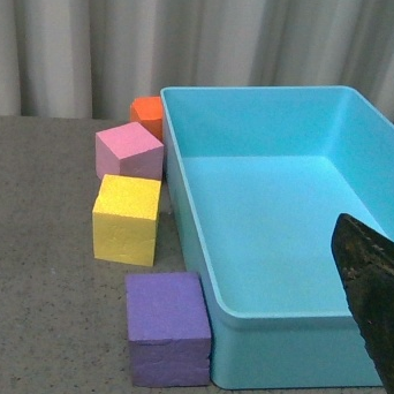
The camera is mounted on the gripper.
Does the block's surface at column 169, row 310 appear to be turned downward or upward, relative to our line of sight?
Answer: upward
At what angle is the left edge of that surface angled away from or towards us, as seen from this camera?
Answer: towards us by 6°
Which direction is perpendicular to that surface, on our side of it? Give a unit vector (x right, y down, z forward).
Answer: [0.12, -0.75, -0.65]
